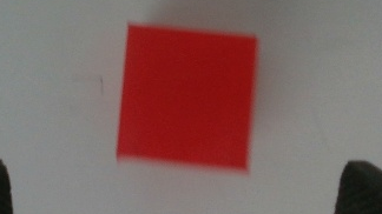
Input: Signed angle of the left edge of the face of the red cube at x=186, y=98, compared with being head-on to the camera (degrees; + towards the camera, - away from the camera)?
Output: 2
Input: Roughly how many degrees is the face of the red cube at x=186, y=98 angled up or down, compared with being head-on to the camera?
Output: 1° up.
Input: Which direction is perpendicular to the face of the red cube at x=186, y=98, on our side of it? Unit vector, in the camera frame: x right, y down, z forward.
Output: x=0.05, y=0.00, z=-1.00
